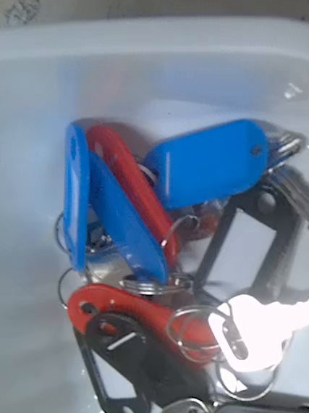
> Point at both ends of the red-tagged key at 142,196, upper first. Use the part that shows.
98,123 and 181,262
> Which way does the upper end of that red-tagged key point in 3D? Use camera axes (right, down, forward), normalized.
(-0.49, -0.84, 0.24)
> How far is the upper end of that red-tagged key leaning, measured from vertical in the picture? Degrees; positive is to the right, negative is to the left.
-31
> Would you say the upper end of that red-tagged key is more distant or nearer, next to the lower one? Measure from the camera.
more distant
